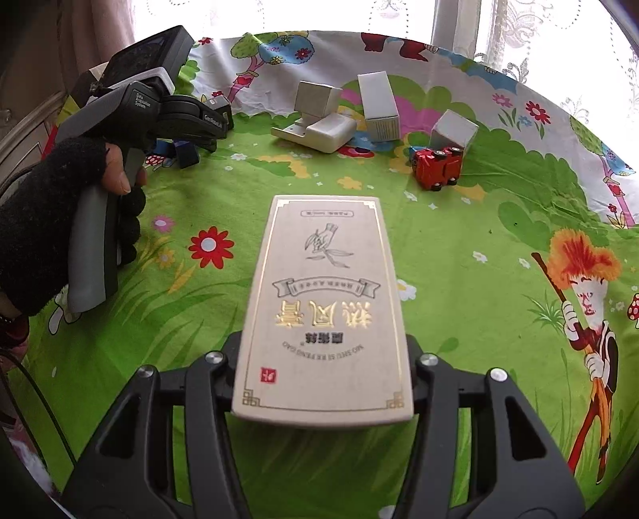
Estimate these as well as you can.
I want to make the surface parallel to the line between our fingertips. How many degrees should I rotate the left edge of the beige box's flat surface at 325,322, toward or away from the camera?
Turn it toward the camera by 1°.
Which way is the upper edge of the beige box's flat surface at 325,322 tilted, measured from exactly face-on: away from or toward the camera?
Away.
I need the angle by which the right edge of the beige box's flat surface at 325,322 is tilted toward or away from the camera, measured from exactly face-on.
0°.
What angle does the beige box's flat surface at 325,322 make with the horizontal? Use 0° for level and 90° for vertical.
2°.
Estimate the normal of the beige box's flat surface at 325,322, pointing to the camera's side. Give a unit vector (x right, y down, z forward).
[-0.03, -0.60, -0.80]
